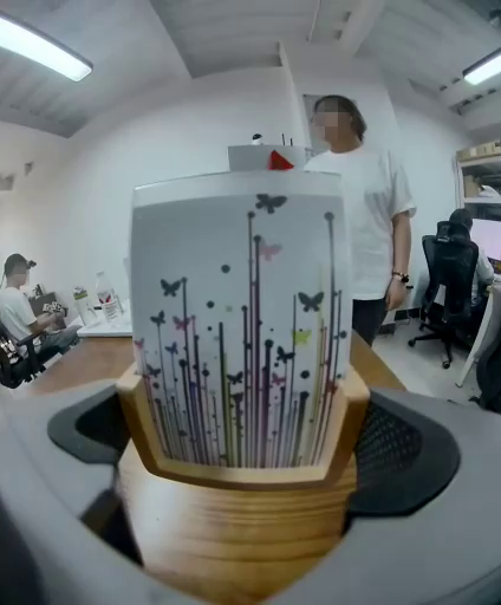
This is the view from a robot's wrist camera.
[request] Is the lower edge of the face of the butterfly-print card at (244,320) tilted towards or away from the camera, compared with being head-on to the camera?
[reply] away
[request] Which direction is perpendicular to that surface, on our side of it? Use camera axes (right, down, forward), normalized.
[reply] (0.02, 0.12, -0.99)
